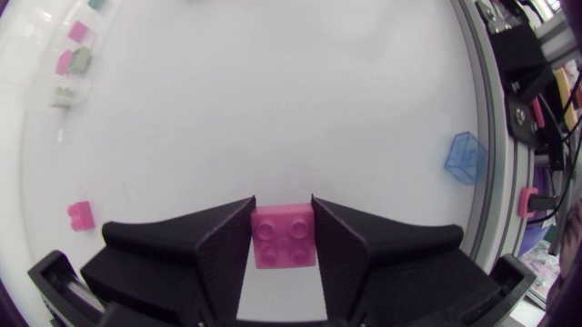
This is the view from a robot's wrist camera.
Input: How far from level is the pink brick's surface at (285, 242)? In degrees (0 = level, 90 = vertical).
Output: 4°.
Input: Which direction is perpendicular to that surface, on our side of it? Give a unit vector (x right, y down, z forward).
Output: (0.04, 0.00, -1.00)
